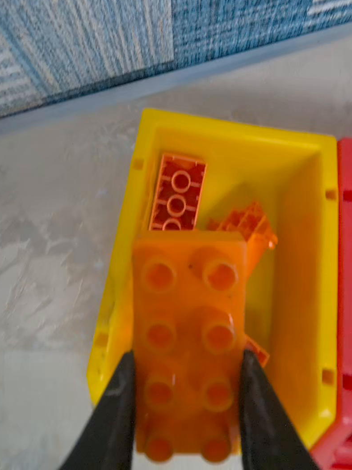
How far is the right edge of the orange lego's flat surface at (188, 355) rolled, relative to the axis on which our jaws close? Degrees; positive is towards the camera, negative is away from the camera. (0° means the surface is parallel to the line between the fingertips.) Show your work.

Normal (right, down, forward): (-0.01, 0.18, -0.98)
Line between the fingertips: (1.00, 0.00, -0.02)
Result: -1

